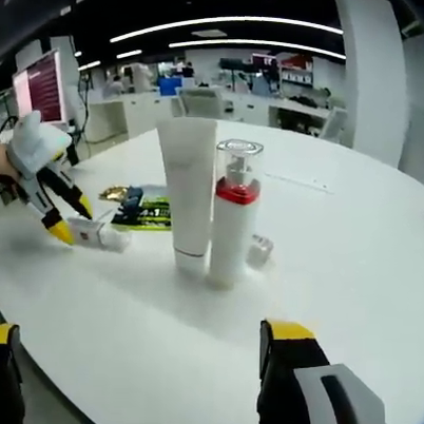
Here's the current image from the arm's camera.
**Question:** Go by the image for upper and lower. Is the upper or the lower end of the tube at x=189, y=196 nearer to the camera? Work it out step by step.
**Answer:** Ends: upper x=186, y=117; lower x=188, y=274
Axis, lower to upper (right, down, forward): [0.05, -0.87, -0.49]
Result: The upper end

